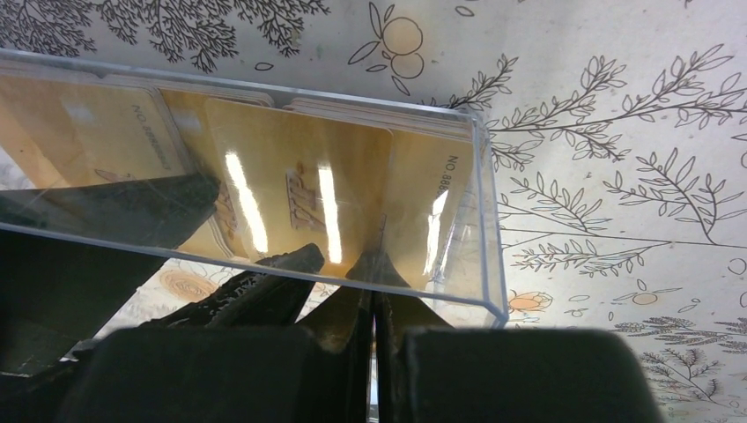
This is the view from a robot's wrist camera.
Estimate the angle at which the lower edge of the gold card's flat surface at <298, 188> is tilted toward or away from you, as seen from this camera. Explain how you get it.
Normal (right, down, forward): (-0.15, 0.54, -0.83)
Result: 31 degrees away from me

